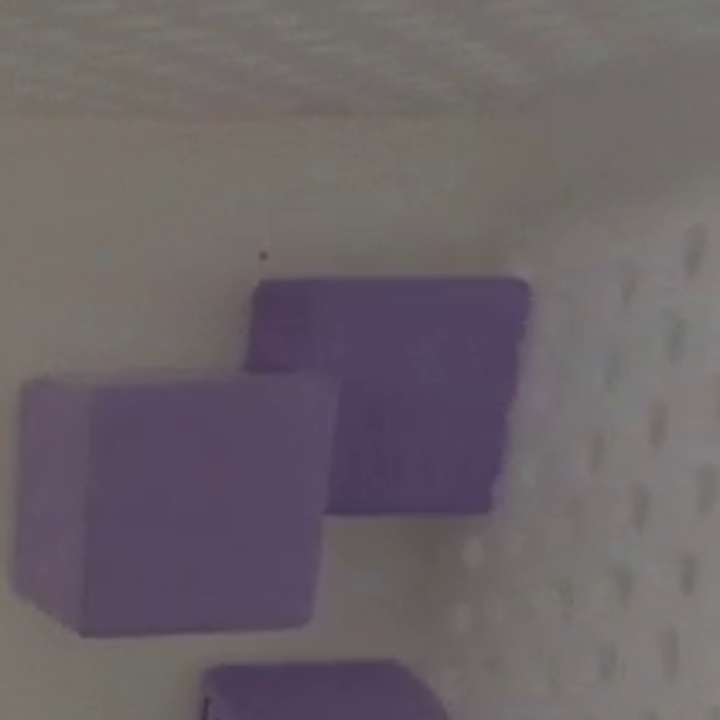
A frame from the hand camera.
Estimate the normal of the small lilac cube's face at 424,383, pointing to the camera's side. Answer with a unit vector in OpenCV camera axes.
(0.54, -0.11, -0.84)
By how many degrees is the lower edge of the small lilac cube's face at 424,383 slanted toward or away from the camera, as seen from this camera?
toward by 7°
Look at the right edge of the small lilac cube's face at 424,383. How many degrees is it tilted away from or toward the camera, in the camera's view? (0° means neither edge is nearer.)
away by 35°
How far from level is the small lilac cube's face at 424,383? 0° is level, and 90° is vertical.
42°
